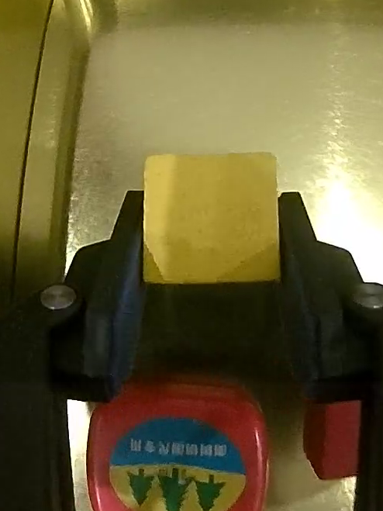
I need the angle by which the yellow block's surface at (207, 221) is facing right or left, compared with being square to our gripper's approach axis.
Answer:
3 degrees left.
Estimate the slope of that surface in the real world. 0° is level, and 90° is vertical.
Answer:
0 degrees.
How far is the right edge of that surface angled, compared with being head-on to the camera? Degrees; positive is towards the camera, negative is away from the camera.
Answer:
2
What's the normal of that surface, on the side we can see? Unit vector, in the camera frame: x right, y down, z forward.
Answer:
x=-0.07, y=-0.02, z=-1.00
